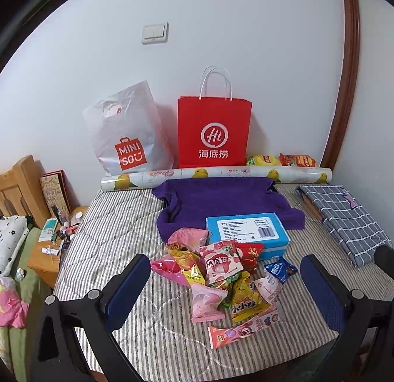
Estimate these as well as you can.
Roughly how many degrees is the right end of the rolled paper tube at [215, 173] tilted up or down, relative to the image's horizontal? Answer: 2° up
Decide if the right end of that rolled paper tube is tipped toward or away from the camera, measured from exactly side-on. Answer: away
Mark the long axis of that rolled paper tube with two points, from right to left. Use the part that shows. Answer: [331, 174] and [100, 182]
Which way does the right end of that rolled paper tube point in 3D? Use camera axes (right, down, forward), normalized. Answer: x=0.99, y=-0.06, z=0.08
